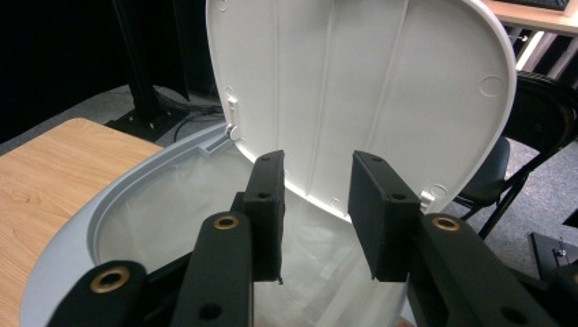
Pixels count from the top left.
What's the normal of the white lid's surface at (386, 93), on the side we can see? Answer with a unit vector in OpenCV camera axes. (-0.61, 0.54, -0.57)
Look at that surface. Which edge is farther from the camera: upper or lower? The lower edge
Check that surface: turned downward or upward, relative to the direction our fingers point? Downward
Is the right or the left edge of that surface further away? The left edge
